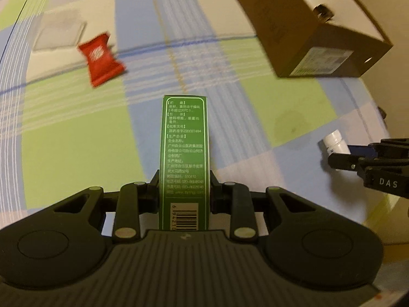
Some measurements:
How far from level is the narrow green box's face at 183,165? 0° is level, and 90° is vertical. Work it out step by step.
Normal (right, down, forward): (0.10, -0.18, -0.98)
Up: (0.20, -0.23, -0.95)
Result: 7 degrees
